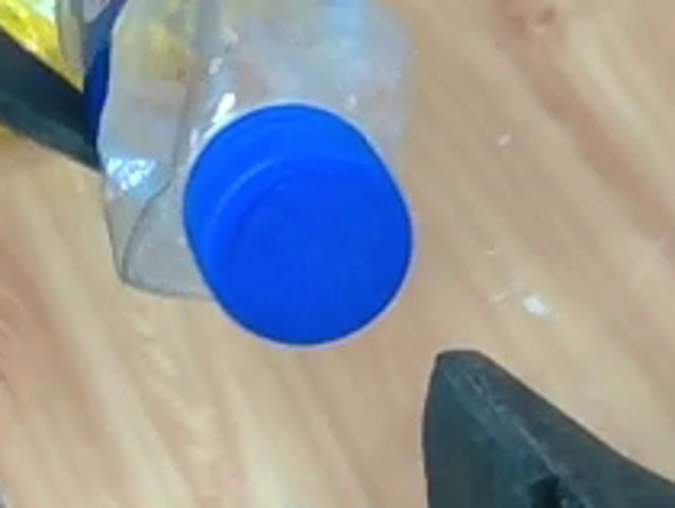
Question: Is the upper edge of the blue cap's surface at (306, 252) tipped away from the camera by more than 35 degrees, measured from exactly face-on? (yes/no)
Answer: No.

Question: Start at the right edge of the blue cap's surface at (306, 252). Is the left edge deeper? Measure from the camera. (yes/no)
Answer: No.

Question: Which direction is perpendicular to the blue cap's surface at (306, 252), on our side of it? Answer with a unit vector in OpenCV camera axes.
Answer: [0.19, 0.27, -0.94]

